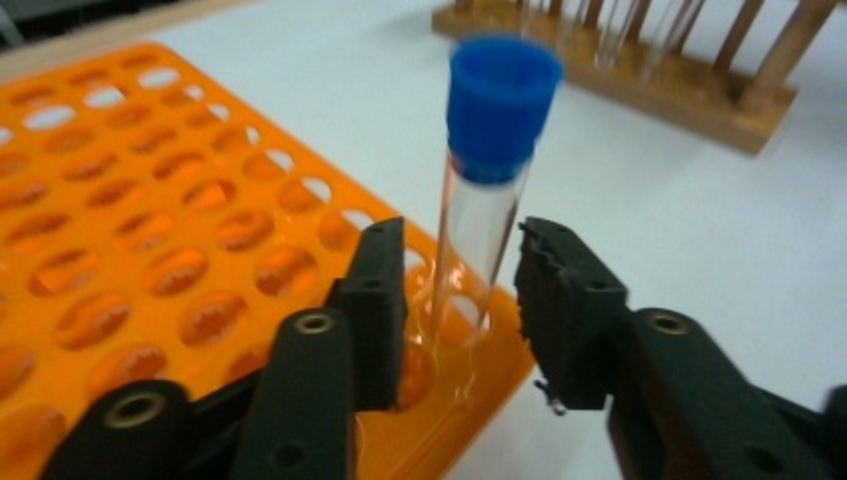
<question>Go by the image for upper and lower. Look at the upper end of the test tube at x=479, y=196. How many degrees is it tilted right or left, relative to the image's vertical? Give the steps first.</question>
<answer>Ends: upper x=510, y=37; lower x=450, y=344
Result: right by 11 deg</answer>
